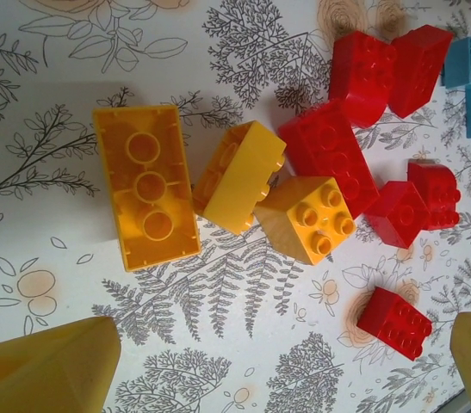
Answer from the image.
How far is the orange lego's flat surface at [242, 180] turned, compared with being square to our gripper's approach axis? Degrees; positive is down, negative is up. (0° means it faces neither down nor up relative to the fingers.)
-20
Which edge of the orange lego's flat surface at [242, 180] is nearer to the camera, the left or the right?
Left
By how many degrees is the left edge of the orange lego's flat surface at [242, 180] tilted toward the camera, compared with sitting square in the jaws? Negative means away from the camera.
30
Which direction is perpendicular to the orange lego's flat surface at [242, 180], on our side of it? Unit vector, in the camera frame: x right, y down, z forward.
[0.38, 0.08, -0.92]
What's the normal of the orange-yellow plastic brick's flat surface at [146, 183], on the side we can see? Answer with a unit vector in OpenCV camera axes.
[0.33, 0.09, -0.94]
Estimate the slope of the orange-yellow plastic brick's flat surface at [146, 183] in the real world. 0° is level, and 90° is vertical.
3°
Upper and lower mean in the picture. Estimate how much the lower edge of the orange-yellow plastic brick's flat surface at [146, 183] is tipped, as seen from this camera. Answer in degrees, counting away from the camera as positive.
1
